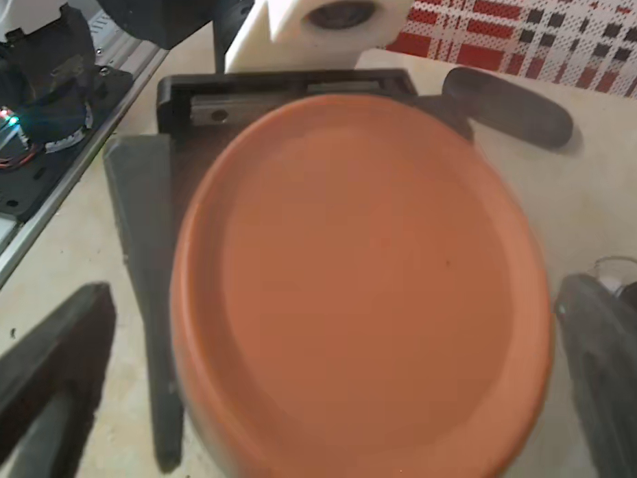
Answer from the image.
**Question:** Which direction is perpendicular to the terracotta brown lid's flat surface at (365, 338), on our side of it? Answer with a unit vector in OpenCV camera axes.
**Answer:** x=0.14, y=-0.51, z=-0.85

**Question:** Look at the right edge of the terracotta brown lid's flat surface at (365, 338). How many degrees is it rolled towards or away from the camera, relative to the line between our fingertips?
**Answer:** 9 deg away from the camera

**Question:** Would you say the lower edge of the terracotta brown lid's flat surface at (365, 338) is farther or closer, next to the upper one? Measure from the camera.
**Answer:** closer

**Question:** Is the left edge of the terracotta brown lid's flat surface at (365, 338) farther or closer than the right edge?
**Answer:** closer

